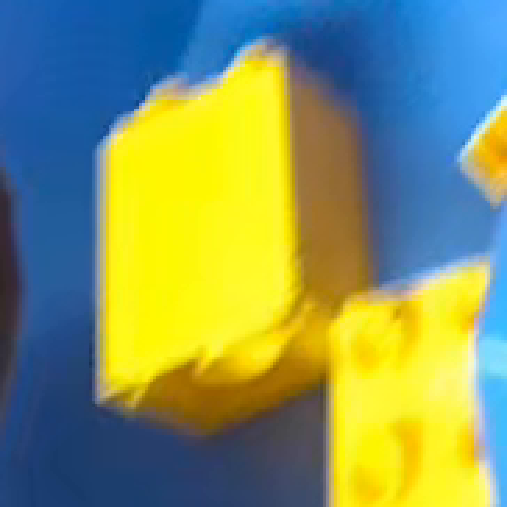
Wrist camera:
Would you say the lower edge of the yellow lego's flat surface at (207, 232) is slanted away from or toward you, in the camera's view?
toward
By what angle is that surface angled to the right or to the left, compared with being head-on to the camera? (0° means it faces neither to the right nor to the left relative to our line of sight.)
31 deg left
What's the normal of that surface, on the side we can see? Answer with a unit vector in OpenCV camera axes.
[-0.48, -0.27, -0.83]
